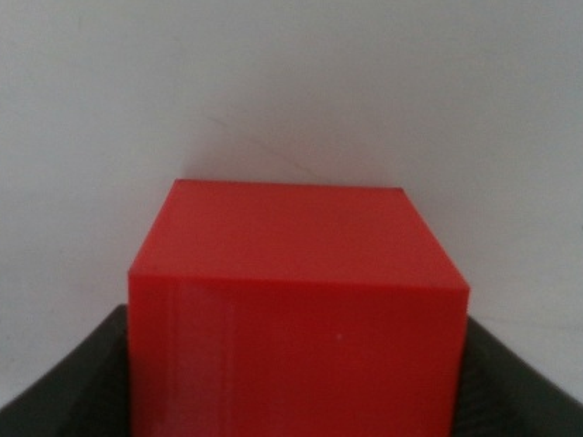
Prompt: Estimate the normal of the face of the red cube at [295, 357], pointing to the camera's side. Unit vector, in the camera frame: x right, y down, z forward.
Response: x=0.04, y=0.33, z=-0.94

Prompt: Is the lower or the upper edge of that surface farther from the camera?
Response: the lower edge

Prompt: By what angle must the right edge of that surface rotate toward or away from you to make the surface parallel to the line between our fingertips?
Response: turn it 1 degree away from me

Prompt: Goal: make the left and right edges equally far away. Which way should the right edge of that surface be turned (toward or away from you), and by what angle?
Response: turn it 3 degrees toward me

